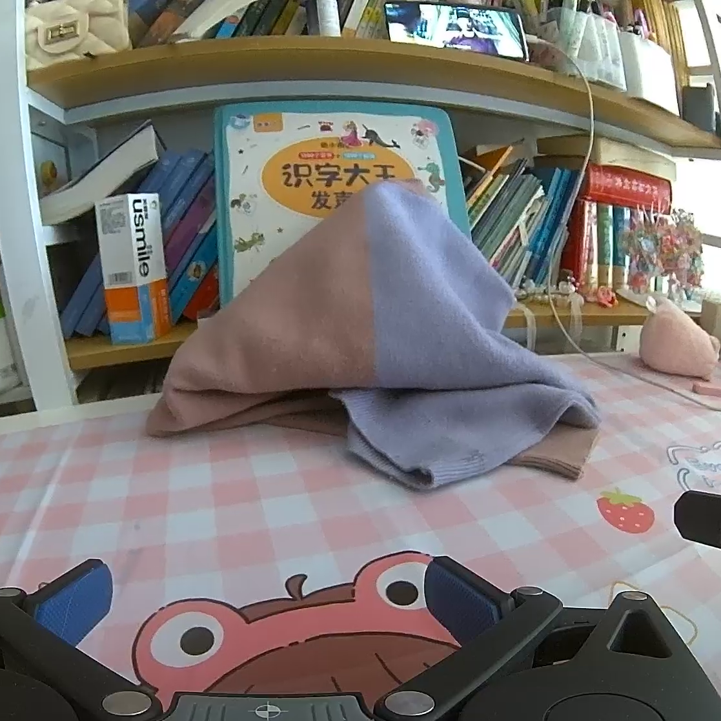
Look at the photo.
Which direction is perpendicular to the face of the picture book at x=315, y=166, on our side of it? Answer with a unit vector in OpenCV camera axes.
x=0.17, y=-0.07, z=-0.98

